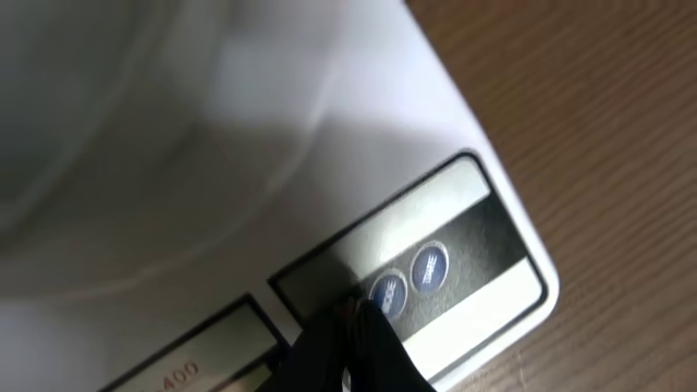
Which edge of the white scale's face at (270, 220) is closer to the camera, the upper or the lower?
the upper edge

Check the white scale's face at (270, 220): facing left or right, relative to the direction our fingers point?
right

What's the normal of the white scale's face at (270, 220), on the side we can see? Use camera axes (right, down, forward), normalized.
[0.14, 0.09, -0.99]

